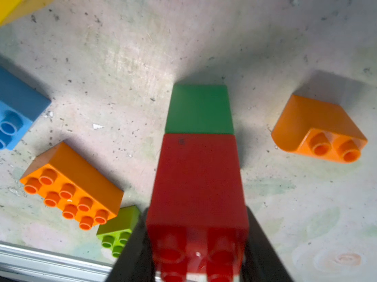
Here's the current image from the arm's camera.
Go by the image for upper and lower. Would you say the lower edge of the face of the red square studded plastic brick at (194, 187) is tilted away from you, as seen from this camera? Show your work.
Normal (right, down, forward): (-0.05, -0.72, -0.69)
Result: No.
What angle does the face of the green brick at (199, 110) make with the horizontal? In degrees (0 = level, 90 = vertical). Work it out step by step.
Normal (right, down, forward): (-0.02, -0.71, -0.71)
Up: (-0.04, 0.69, -0.72)
Result: 89°.
